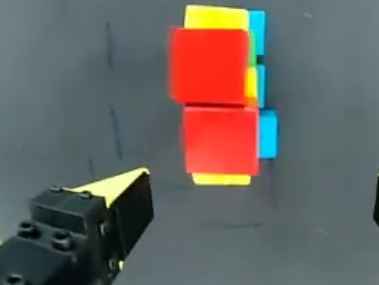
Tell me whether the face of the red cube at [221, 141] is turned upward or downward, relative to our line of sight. Down
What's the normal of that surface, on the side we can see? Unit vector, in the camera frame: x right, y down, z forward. [-0.20, 0.27, -0.94]
